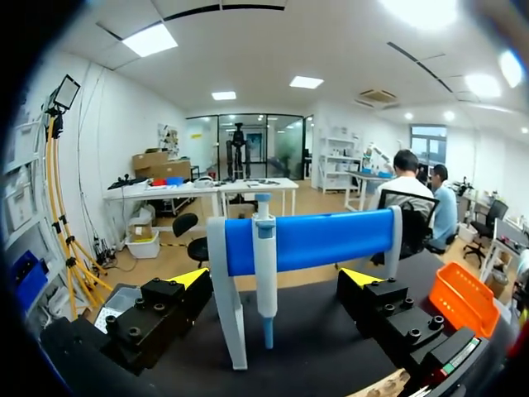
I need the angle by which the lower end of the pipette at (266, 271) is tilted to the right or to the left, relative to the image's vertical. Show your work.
Ends: lower (270, 348); upper (263, 193)
Result: Right by 3°.

